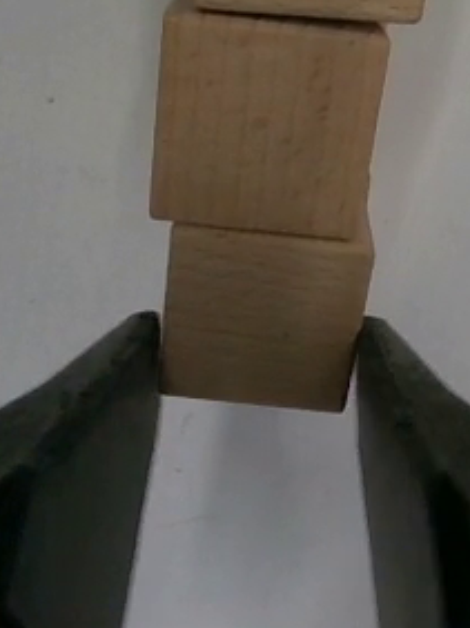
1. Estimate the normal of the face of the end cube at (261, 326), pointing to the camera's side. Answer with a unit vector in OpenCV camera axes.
x=-0.04, y=0.50, z=-0.86
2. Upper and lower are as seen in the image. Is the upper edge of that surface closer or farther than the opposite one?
closer
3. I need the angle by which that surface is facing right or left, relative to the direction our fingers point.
1 degree right
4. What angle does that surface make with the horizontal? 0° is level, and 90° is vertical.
0 degrees
